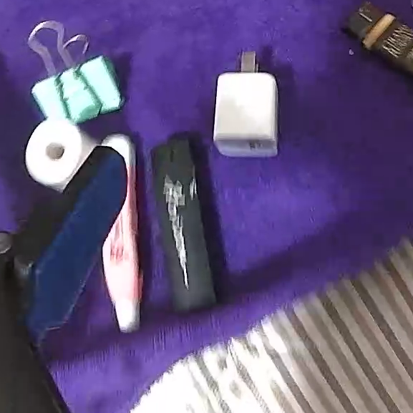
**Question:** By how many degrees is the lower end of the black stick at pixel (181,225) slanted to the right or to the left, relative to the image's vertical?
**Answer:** 9° right

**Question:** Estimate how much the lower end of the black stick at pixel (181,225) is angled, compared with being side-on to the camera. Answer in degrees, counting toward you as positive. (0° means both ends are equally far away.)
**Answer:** 9

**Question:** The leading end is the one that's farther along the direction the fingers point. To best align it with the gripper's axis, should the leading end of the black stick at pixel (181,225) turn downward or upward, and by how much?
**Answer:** turn it 42° down

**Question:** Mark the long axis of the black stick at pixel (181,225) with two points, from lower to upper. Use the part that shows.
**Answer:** (195,311) and (169,138)

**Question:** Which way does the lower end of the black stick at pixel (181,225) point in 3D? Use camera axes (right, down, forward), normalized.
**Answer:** [0.14, 0.97, -0.19]

